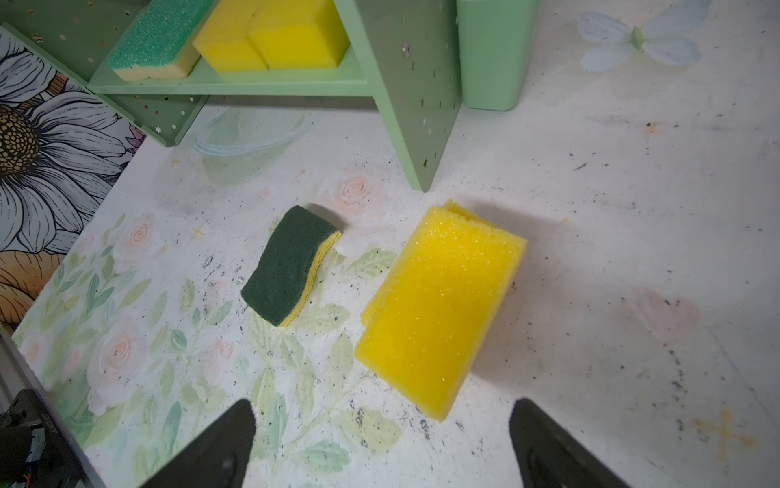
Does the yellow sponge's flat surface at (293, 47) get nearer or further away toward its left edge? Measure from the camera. further away
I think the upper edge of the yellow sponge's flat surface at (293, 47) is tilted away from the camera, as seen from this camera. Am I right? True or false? false
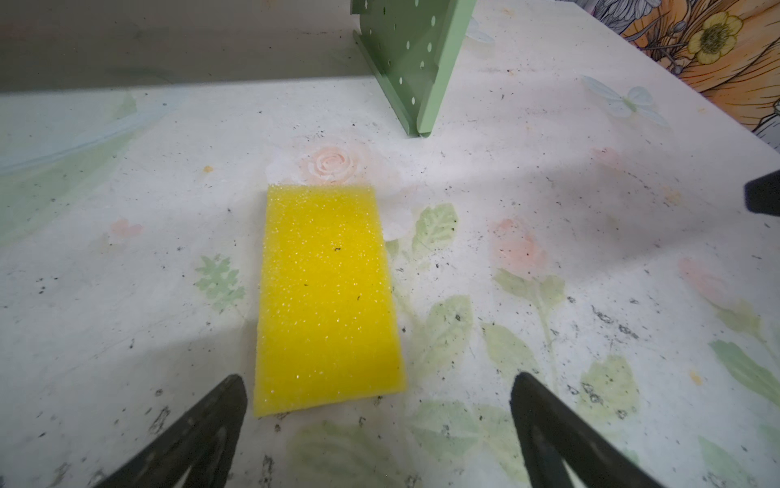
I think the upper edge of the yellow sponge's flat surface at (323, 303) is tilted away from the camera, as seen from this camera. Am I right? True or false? true
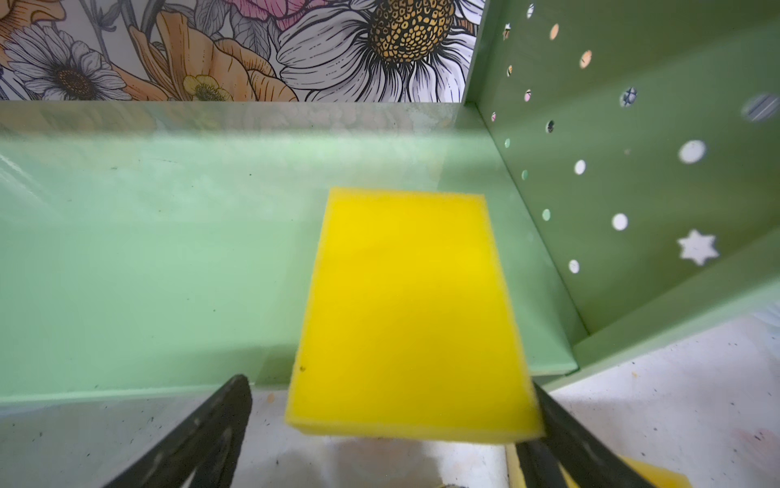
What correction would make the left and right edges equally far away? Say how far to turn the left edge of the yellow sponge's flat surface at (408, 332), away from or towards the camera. turn it 6 degrees away from the camera
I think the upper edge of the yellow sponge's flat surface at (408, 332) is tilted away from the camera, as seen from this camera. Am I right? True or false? true
